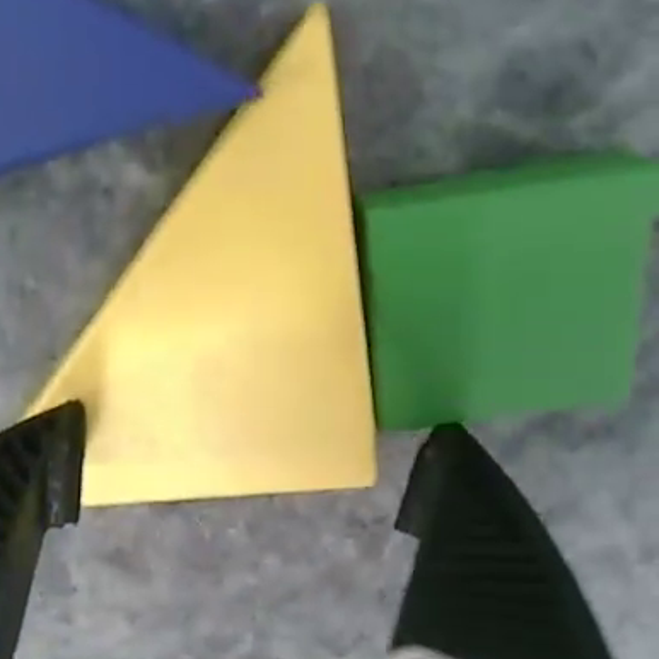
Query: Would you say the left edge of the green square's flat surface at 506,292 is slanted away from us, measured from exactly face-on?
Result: nope
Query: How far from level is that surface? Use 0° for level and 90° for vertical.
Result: 3°
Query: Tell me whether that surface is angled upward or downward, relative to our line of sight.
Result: downward
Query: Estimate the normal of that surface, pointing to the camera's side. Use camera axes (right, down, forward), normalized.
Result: x=0.14, y=0.54, z=-0.83
